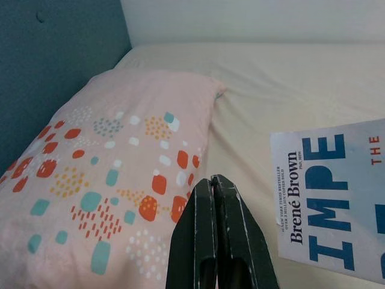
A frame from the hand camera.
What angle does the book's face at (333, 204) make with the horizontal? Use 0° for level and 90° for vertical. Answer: 56 deg.
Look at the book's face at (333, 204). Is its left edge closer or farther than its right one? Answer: Farther.
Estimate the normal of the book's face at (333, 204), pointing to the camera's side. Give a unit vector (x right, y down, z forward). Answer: x=-0.72, y=-0.03, z=-0.69
